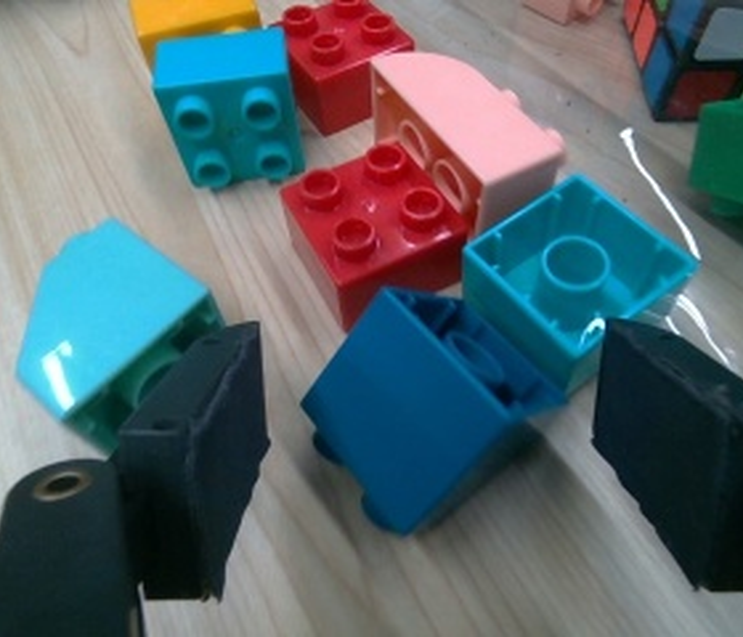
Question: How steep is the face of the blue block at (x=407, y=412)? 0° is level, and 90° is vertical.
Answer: 42 degrees

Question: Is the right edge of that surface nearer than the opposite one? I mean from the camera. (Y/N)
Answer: Y

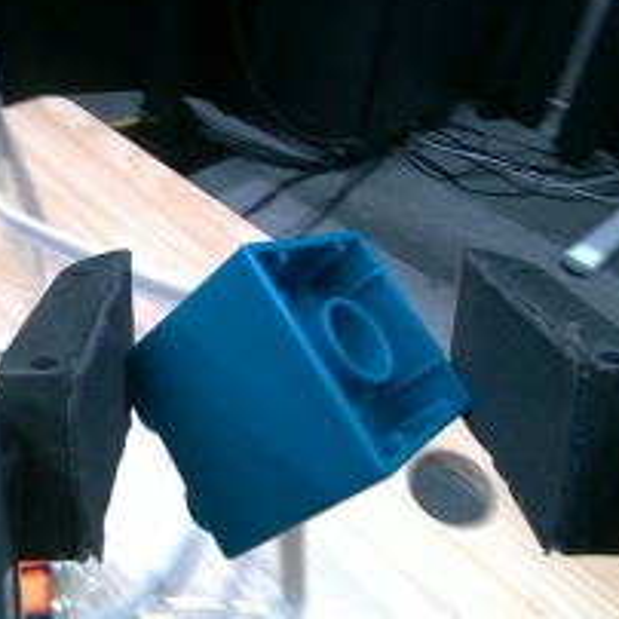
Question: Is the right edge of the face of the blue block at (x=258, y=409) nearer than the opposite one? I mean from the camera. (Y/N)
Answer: Y

